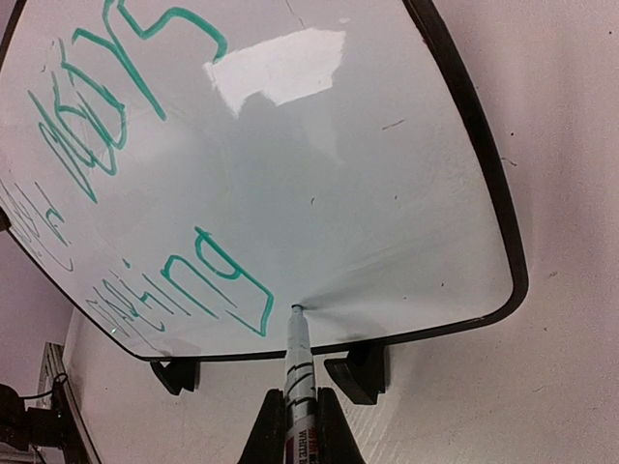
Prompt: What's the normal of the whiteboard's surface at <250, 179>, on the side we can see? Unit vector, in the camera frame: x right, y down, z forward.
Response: (-0.26, 0.61, -0.75)

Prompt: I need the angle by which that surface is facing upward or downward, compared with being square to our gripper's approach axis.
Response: down by 13°

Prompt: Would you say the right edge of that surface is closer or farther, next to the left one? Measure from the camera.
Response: closer

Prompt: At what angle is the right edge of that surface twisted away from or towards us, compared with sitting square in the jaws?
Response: towards by 16°

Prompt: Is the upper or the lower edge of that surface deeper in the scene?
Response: lower

